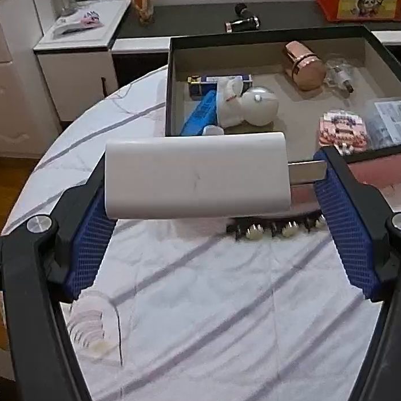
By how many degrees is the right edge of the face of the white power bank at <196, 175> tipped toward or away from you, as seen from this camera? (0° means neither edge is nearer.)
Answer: Away from me by 3°
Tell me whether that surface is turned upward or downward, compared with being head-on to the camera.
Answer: Upward
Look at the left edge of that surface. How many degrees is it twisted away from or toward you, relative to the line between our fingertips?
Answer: Toward me by 5°
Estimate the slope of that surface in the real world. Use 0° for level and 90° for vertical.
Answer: 25°
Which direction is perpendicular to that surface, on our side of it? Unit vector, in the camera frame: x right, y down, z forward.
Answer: [0.05, -0.20, -0.98]
